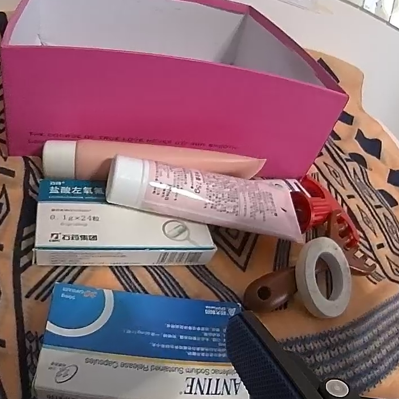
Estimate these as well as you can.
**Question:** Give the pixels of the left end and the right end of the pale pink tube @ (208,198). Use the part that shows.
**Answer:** (108,180) and (308,218)

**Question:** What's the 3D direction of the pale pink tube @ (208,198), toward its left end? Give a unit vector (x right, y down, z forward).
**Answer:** (-0.90, -0.16, -0.41)

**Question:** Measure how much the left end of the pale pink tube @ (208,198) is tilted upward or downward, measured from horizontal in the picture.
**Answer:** Up by 11 degrees.

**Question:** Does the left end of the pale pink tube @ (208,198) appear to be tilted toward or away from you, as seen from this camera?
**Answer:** Toward.

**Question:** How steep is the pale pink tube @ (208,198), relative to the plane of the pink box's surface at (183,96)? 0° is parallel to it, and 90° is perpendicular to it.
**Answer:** 3 degrees.

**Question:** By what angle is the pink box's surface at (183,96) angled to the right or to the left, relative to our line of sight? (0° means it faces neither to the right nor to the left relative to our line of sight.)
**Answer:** Right by 15 degrees.

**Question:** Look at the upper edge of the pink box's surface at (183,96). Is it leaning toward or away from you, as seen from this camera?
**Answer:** Toward.

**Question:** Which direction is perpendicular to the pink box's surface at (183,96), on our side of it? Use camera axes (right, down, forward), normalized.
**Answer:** (0.23, 0.74, -0.64)

